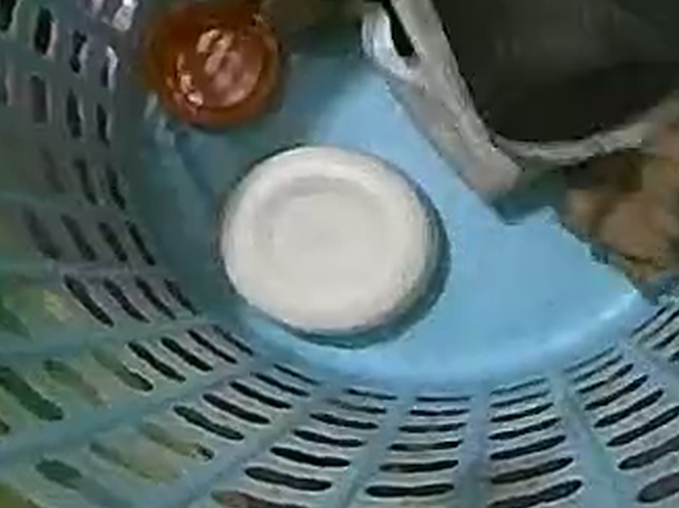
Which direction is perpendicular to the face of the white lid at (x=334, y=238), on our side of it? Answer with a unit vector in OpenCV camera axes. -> x=-0.09, y=-0.06, z=-0.99
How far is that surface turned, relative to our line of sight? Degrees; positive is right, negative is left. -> -5
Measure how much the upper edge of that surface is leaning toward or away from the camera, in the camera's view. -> away from the camera by 4 degrees
